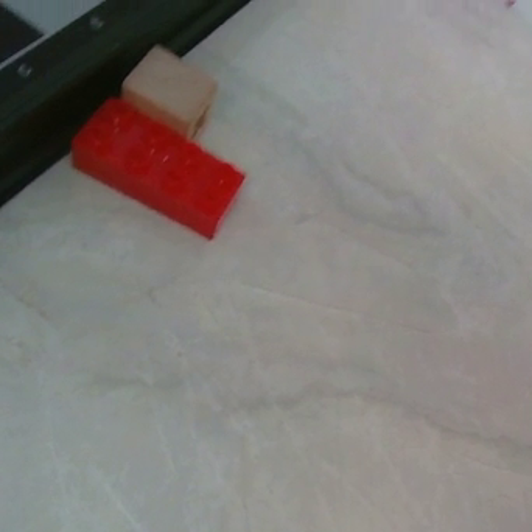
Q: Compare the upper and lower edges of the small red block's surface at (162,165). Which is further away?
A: upper
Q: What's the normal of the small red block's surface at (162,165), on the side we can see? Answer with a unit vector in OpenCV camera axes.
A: (0.20, -0.31, -0.93)
